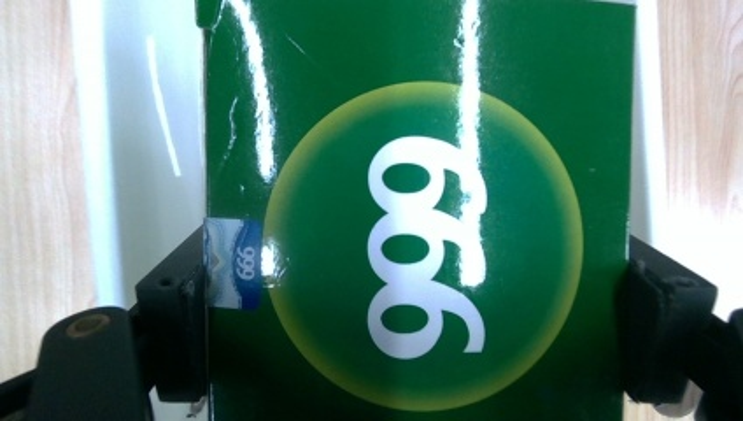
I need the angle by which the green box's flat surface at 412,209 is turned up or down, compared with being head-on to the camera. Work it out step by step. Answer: Normal (right, down, forward): [0.03, 0.07, -1.00]
Result: Down by 4 degrees.
